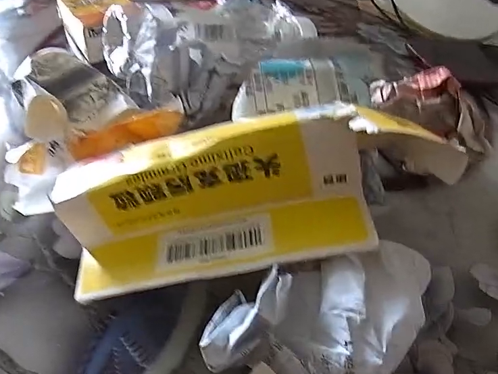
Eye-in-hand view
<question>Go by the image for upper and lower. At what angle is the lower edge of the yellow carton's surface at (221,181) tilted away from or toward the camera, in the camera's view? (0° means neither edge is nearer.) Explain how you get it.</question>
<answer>Normal (right, down, forward): (0.02, 0.37, -0.93)
Result: 21 degrees away</answer>
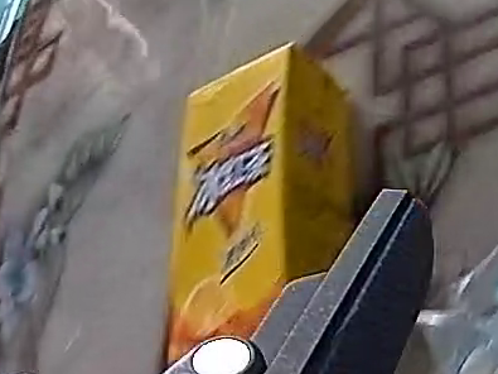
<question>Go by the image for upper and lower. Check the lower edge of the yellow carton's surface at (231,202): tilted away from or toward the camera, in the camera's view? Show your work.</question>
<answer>Normal (right, down, forward): (-0.71, -0.36, -0.61)
Result: Toward</answer>
